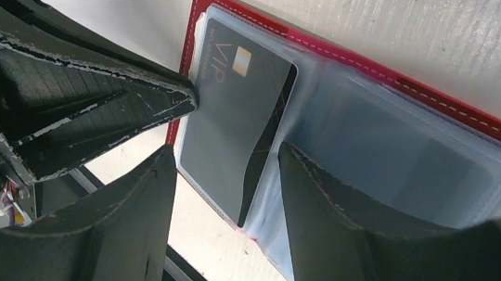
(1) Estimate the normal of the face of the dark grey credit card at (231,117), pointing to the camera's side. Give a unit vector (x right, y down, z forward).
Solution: x=-0.66, y=0.23, z=-0.72
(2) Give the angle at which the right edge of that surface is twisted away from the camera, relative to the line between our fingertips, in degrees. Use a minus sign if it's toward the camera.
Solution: -44
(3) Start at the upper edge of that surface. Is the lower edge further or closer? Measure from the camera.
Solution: further
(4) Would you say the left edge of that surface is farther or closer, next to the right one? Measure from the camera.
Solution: farther
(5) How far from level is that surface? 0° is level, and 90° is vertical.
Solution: 3 deg
